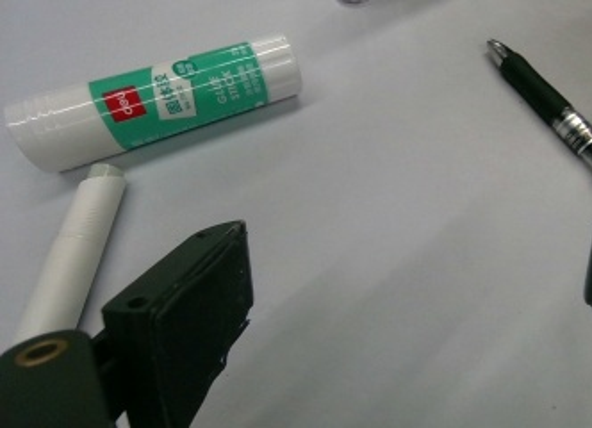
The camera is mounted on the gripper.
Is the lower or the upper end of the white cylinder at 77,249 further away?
The upper end.
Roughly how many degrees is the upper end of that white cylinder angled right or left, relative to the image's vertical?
21 degrees right.
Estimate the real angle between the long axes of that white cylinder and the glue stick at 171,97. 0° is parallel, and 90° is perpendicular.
59 degrees.
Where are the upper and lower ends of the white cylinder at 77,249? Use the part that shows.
110,166 and 40,343
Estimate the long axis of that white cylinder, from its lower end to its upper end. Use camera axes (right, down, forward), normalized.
(0.11, -0.89, 0.44)
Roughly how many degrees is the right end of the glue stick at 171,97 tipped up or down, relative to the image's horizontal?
18 degrees up.
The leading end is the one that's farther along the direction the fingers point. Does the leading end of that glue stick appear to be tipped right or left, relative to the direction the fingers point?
Right.
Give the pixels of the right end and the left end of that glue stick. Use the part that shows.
293,57 and 19,147
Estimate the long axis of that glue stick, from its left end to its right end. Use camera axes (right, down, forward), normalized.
(0.90, -0.42, 0.10)
